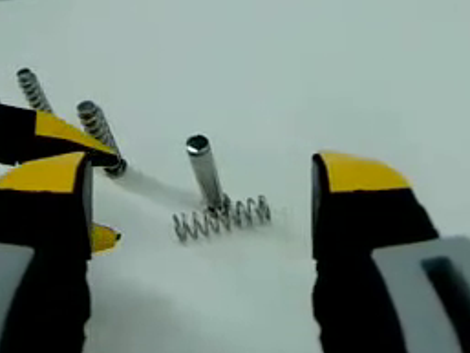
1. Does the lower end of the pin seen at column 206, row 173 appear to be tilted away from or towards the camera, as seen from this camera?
away from the camera
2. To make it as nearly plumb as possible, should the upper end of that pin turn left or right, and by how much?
0 deg
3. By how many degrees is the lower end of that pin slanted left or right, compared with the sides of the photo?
17 deg right
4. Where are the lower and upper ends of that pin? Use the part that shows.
column 217, row 210 and column 194, row 135
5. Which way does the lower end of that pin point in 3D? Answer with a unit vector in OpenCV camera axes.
x=0.13, y=0.59, z=0.80
